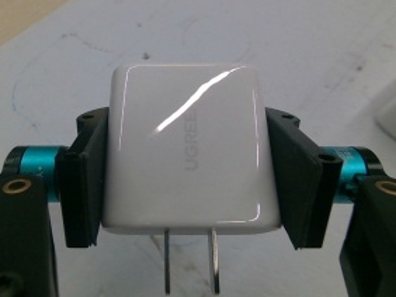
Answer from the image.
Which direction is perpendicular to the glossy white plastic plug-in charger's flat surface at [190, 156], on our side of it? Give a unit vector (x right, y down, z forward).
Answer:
(0.08, -0.32, -0.94)
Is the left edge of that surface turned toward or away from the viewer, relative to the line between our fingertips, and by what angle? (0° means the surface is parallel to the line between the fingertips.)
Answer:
Away by 2°.
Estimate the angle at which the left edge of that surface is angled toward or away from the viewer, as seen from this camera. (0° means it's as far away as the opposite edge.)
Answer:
Toward by 4°.
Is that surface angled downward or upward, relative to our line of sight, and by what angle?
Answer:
Up by 17°.
